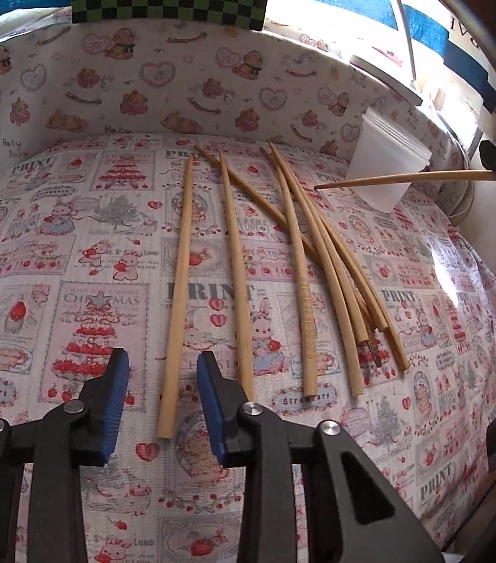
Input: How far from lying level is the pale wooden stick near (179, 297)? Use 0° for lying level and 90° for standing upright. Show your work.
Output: Ends: upper (190, 156); lower (164, 438)
Axis, lower to upper (right, down, forward): (-0.07, -0.81, 0.58)
Up: (0.30, -0.57, -0.77)
Result: 0 deg
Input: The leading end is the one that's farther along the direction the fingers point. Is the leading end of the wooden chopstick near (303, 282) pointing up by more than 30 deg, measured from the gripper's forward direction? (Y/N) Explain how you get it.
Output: Ends: upper (279, 168); lower (309, 398)
Axis, lower to upper (right, down, forward): (0.00, -0.83, 0.56)
Fingers: (-0.32, -0.24, 0.92)
Result: Y
